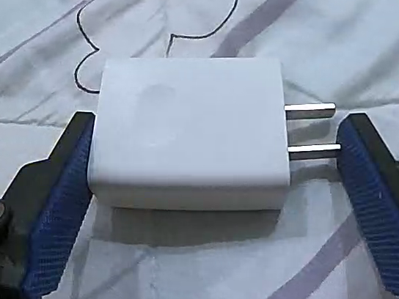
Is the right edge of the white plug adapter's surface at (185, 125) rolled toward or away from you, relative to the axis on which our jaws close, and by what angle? Toward by 2°.
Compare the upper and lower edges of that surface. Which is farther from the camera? Upper.
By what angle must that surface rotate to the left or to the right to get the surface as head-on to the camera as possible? Turn it right by 5°.
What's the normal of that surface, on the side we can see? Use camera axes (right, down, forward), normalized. [-0.06, -0.37, -0.93]
